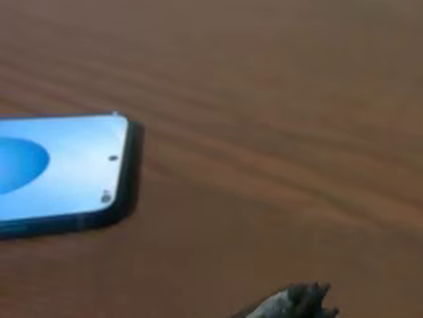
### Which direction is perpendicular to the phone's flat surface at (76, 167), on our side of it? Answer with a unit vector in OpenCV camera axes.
[-0.07, -0.76, -0.64]

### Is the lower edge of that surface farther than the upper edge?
no

